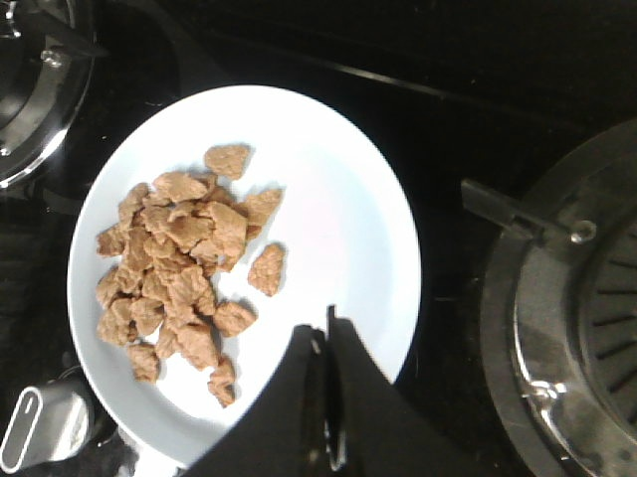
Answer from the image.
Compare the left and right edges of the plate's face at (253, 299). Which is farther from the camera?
The left edge
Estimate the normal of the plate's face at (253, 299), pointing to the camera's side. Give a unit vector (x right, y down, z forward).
x=-0.22, y=-0.05, z=-0.97
